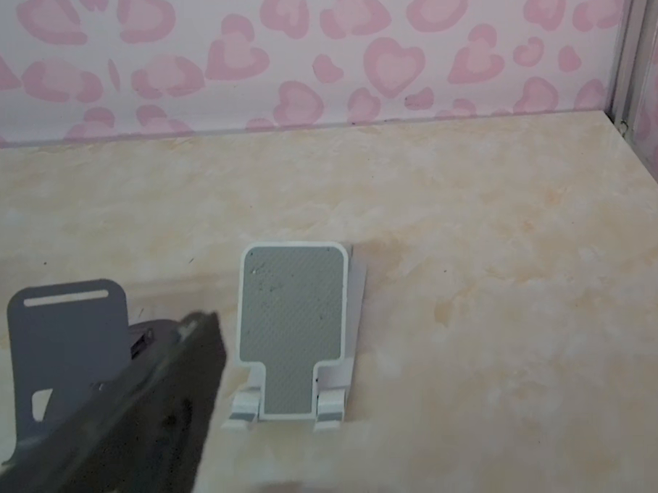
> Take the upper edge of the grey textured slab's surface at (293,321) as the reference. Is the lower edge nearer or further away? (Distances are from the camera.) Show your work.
Normal (right, down, forward): x=-0.19, y=0.23, z=-0.95
Result: Further away
